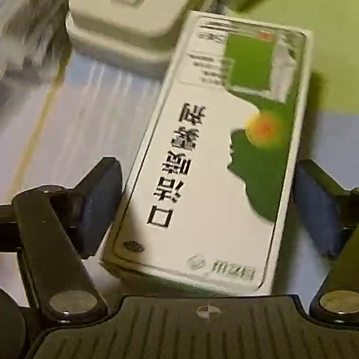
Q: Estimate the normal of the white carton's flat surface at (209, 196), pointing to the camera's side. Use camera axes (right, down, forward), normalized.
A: [-0.12, -0.37, -0.92]
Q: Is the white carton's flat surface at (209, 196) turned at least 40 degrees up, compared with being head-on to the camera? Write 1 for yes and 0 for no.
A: 0
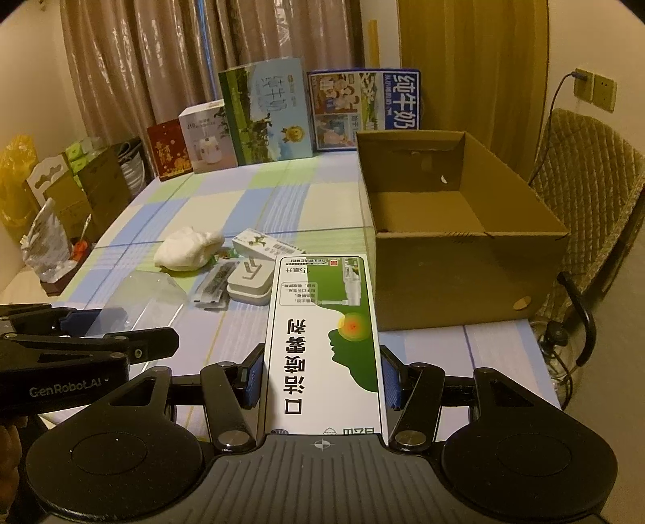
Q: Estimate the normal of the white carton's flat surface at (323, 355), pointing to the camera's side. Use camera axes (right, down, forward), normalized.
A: [0.00, -0.72, -0.70]
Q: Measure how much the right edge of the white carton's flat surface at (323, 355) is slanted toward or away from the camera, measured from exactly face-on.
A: 0 degrees.
